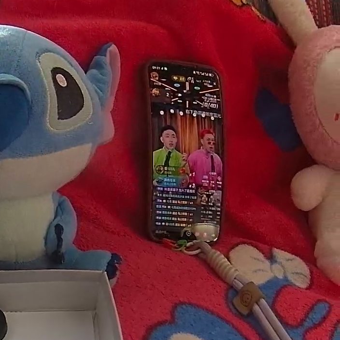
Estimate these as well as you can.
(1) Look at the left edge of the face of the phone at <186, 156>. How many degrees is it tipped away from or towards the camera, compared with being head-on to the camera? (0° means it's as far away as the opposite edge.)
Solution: towards the camera by 20 deg
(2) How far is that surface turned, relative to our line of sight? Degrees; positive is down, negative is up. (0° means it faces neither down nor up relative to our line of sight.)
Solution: 0
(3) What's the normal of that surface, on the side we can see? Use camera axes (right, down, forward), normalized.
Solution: x=0.29, y=0.03, z=-0.96
